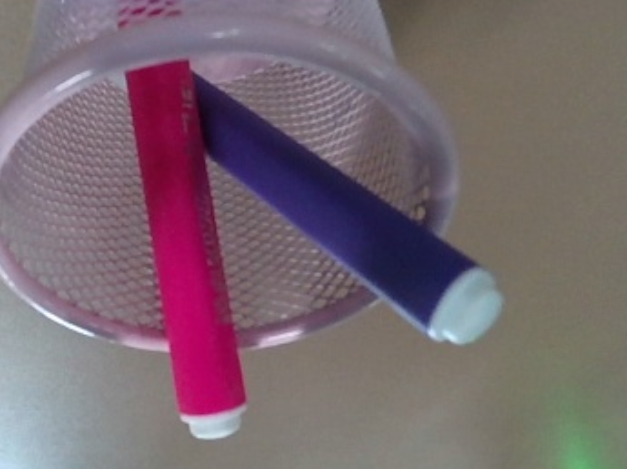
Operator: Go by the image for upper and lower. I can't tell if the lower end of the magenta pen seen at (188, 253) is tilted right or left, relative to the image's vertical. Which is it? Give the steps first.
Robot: Ends: lower (217, 438); upper (158, 65)
Result: right
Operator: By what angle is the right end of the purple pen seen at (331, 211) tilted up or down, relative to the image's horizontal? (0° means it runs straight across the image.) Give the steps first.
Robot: Ends: right (488, 329); left (180, 98)
Result: 37° down
